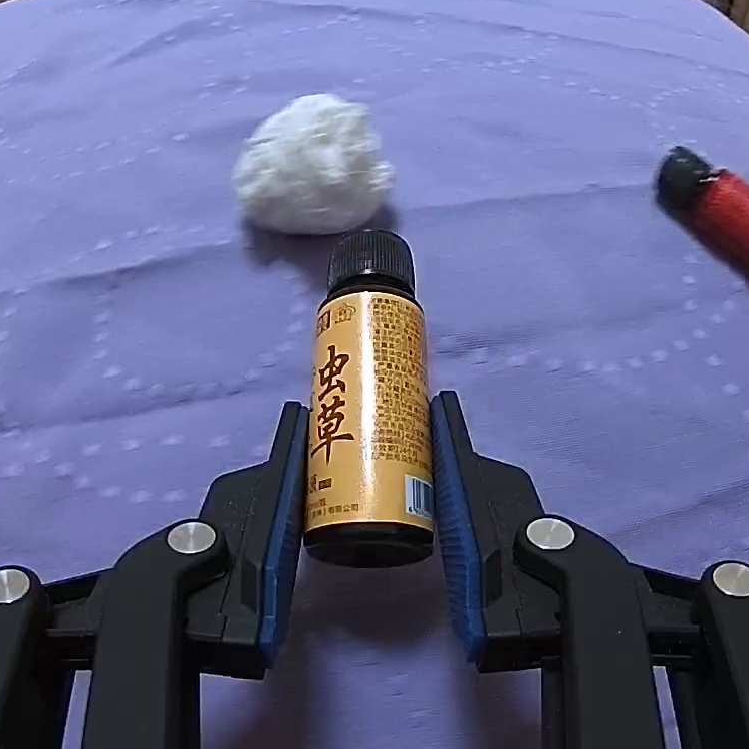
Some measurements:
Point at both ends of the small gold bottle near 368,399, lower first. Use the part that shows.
362,568 and 374,229

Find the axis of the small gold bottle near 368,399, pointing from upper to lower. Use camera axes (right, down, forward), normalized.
[-0.02, 0.85, -0.53]

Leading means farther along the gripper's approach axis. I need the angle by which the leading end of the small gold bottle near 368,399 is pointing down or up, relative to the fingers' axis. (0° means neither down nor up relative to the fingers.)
33° up

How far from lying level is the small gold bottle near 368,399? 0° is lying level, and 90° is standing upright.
1°

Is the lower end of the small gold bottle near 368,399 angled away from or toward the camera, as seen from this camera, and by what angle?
32° toward the camera

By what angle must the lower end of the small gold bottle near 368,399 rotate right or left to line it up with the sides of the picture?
Turn it 2° right

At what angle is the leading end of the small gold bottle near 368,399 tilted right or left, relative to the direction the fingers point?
2° right

